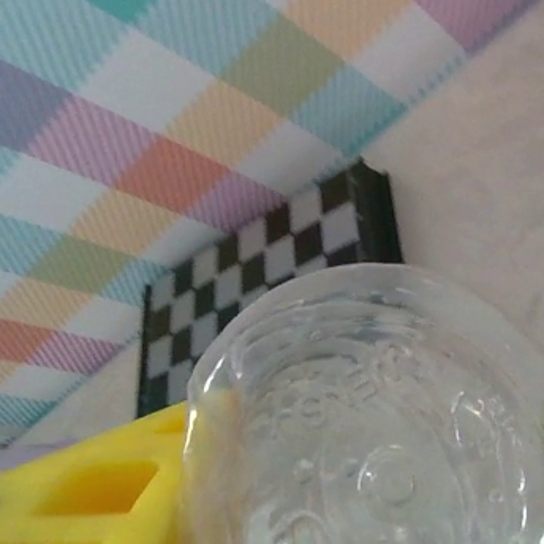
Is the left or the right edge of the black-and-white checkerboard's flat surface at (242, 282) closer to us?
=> right
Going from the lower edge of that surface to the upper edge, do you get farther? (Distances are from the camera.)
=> yes
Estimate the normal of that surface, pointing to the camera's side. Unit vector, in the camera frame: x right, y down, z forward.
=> x=-0.74, y=-0.26, z=-0.62
